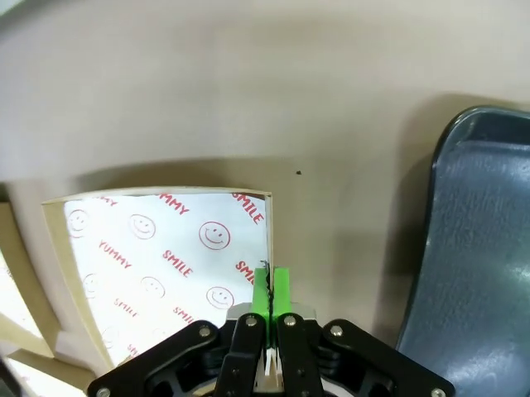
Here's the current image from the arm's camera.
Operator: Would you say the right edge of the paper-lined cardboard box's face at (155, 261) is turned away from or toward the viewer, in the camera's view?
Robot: Toward
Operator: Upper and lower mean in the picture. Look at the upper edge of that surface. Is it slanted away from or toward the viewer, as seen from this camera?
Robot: Toward
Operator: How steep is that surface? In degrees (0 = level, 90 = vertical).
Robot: 1°
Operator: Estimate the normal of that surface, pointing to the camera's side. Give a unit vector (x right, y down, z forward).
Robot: (-0.07, 0.32, -0.94)
